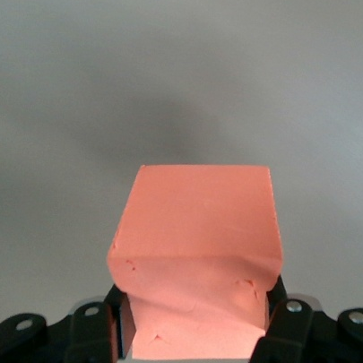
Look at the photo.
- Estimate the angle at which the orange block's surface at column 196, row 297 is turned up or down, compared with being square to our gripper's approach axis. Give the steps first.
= Normal (right, down, forward): (-0.11, 0.51, -0.85)
Fingers: (0.11, -0.21, 0.97)
Result: 19° down
